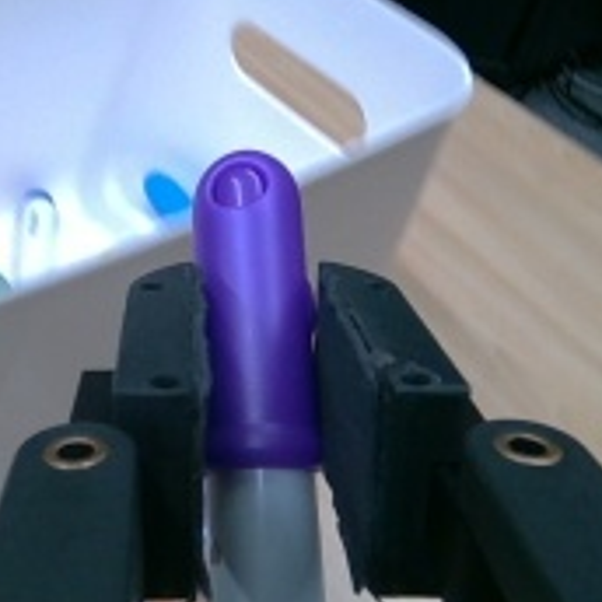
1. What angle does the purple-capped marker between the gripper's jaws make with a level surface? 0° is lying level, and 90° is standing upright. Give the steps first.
Ends: upper column 243, row 151; lower column 276, row 469
Axis, lower to upper (right, down, forward): [-0.12, -0.93, 0.34]
Up: [0.20, -0.67, -0.71]
Result: 21 degrees
